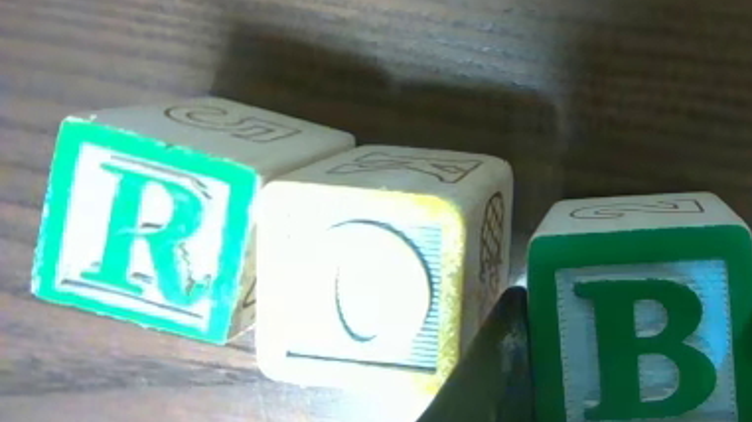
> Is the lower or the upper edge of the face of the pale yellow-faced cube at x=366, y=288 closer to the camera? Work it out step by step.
Normal (right, down, forward): [-0.38, 0.26, -0.89]
Result: the upper edge
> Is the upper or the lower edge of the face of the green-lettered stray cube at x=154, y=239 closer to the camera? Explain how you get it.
Normal (right, down, forward): [-0.39, 0.25, -0.89]
Result: the upper edge
